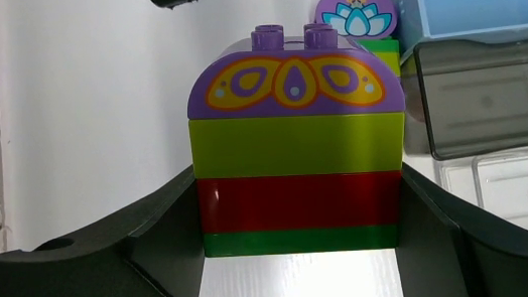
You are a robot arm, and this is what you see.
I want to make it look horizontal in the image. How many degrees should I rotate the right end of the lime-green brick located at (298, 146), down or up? turn it down by 4 deg
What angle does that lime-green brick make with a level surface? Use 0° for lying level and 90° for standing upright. 2 deg
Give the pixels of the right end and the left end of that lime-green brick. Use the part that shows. (405, 139) and (190, 153)
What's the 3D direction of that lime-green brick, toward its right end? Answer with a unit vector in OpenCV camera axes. (1.00, -0.06, -0.06)
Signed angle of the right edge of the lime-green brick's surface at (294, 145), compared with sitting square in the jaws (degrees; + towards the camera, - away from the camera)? -3
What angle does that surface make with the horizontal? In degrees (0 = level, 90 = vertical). 25 deg
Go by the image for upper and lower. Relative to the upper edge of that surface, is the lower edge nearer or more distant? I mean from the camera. more distant
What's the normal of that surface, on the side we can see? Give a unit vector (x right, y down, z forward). (-0.03, 0.39, -0.92)
